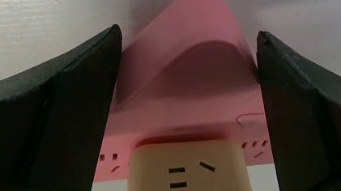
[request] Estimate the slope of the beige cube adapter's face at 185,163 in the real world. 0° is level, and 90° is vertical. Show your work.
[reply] Normal (right, down, forward): [0.03, -0.59, -0.81]
Up: [0.13, 0.70, -0.70]
Result: 81 degrees
